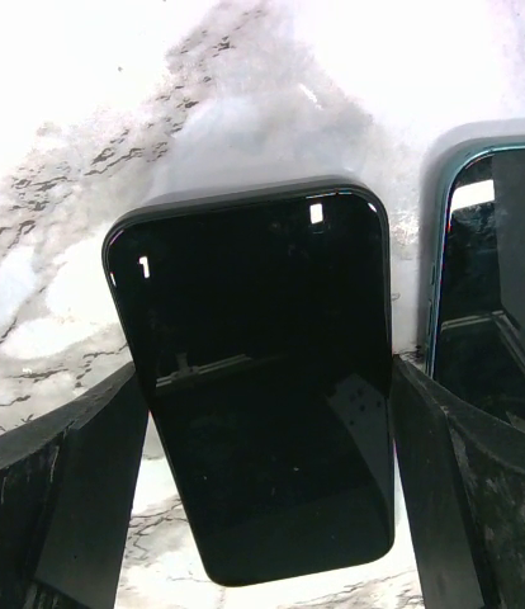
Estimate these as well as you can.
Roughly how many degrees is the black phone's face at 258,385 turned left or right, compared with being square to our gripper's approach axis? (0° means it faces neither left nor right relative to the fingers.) 4° right
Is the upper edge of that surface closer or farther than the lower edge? closer
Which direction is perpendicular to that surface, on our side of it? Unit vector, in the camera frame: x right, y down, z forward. x=0.01, y=0.44, z=-0.90
